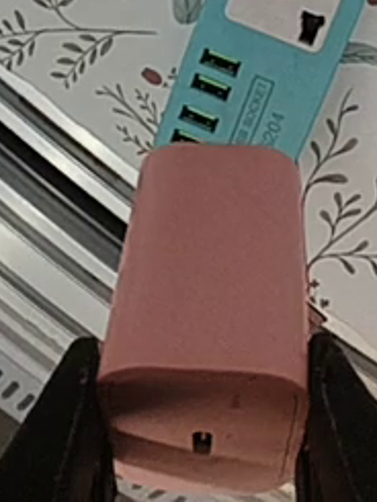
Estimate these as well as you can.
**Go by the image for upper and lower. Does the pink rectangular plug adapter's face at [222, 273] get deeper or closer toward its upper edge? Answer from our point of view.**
Deeper.

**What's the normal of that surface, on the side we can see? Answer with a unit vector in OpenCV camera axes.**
x=0.02, y=-0.66, z=-0.75

